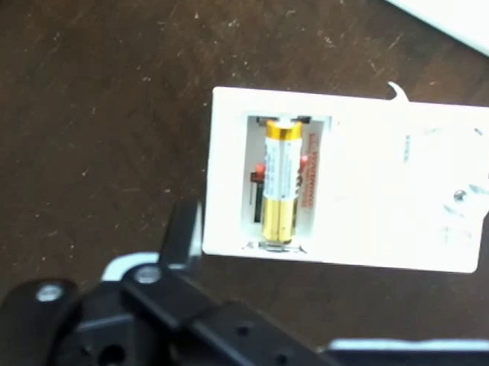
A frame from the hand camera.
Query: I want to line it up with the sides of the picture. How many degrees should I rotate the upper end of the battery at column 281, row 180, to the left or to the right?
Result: Turn it 2° left
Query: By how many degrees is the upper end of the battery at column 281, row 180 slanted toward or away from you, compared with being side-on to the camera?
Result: 19° toward
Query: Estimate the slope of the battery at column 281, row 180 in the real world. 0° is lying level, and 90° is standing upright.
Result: 12°
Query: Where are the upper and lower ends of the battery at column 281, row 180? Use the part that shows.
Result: column 283, row 117 and column 279, row 244
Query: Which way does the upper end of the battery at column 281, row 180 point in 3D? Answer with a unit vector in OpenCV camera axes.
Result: x=0.01, y=-0.94, z=-0.33
